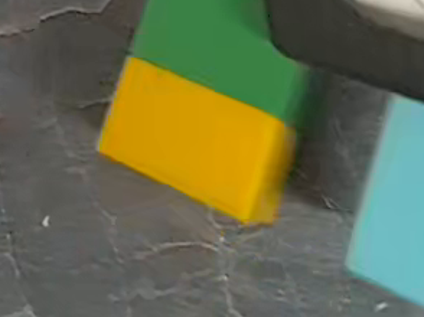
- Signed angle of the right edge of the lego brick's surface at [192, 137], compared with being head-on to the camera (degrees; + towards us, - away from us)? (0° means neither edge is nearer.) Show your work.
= Normal (right, down, forward): (0.03, -0.04, -1.00)
Result: -1
